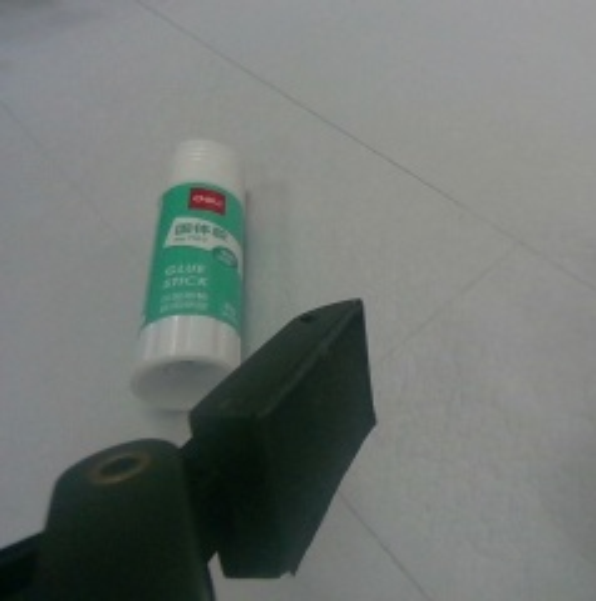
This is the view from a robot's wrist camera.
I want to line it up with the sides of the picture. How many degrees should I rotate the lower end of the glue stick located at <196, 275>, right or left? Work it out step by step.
Ends: lower <181, 409>; upper <212, 142>
Result: turn it right by 7 degrees
